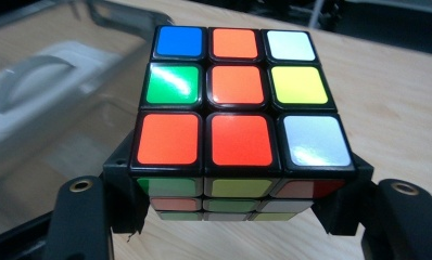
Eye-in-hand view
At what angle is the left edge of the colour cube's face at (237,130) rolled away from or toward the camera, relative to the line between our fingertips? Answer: 0°.
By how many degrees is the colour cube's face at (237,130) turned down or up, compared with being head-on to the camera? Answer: 29° up.
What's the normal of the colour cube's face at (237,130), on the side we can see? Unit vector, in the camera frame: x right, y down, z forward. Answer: x=0.07, y=-0.48, z=-0.87
